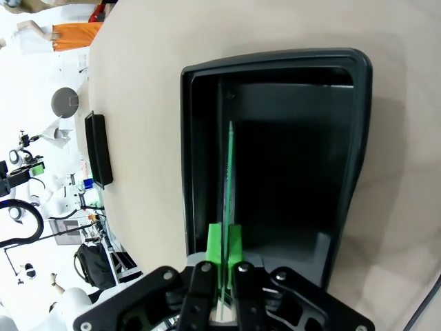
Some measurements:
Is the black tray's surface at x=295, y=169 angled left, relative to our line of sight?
yes
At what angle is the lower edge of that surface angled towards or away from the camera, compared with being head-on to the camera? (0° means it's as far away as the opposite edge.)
13° away
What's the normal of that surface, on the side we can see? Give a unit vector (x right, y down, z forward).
(-0.77, 0.18, -0.61)
